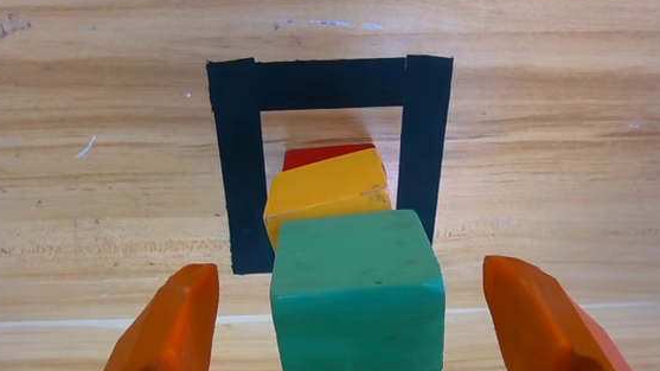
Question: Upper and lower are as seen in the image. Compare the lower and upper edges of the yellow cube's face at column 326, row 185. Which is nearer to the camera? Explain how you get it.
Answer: Normal (right, down, forward): [-0.26, -0.89, -0.37]
Result: Lower.

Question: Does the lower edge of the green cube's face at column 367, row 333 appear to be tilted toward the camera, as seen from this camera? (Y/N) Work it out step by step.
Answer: Normal (right, down, forward): [0.02, 0.38, -0.92]
Result: N

